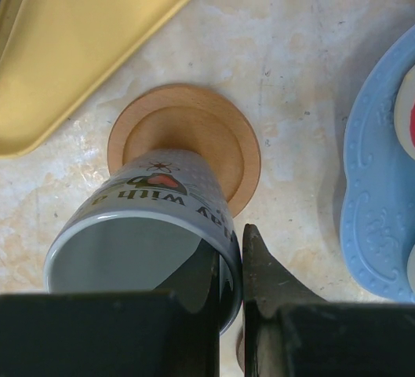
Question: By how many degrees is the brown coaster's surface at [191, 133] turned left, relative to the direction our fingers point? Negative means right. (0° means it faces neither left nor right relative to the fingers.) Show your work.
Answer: Normal (right, down, forward): x=-0.07, y=0.36, z=-0.93
Fingers: x=0.05, y=-0.76, z=0.64
Result: 0

